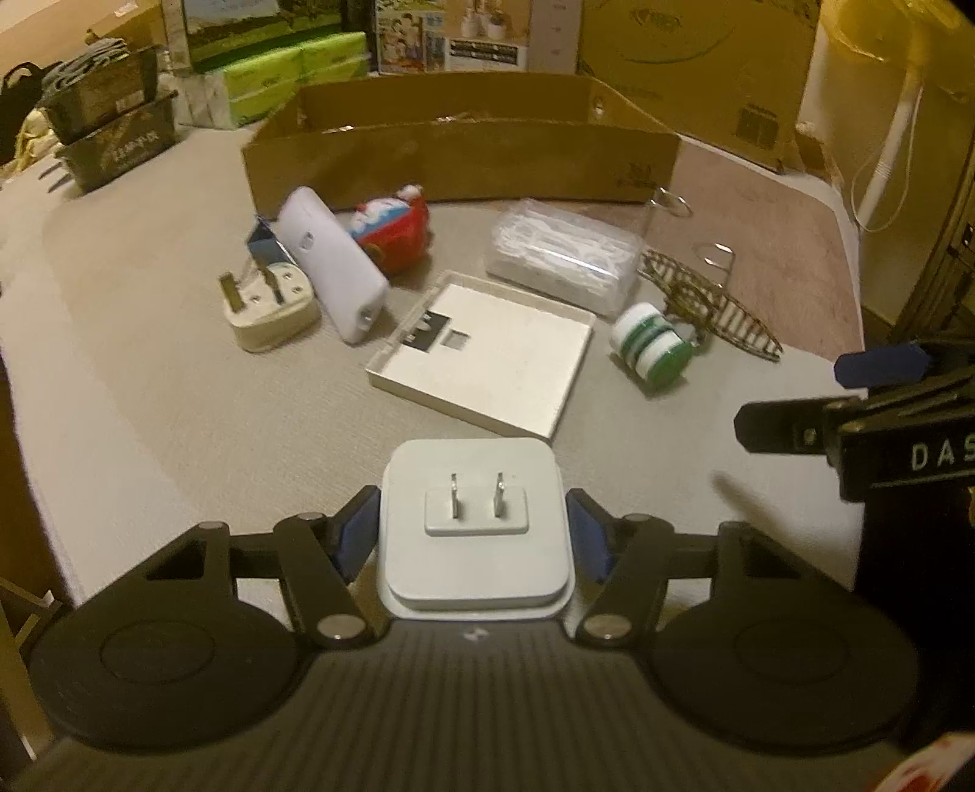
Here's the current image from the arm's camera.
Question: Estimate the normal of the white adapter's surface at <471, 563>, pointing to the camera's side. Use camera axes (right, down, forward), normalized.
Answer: [0.03, -0.72, -0.69]

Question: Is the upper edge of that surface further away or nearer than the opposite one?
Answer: Further away

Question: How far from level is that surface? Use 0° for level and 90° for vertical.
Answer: 8 degrees

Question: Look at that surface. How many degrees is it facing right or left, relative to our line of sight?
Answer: 1 degree right

